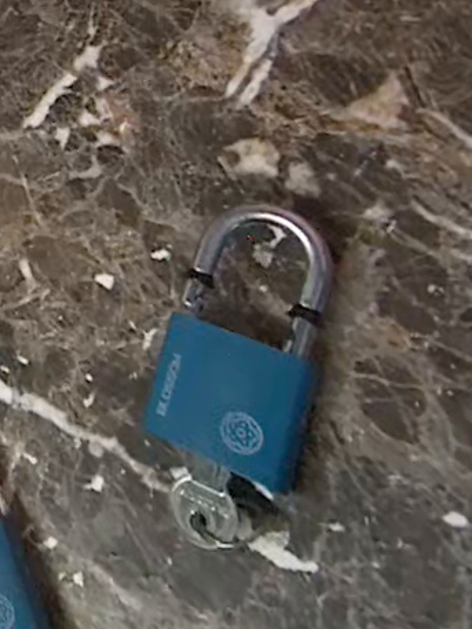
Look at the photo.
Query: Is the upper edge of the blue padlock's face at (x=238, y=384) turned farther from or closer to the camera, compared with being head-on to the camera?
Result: Farther.
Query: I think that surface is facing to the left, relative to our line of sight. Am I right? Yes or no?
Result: Yes.
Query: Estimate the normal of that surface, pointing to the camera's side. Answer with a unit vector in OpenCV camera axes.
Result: [-0.36, -0.19, -0.91]
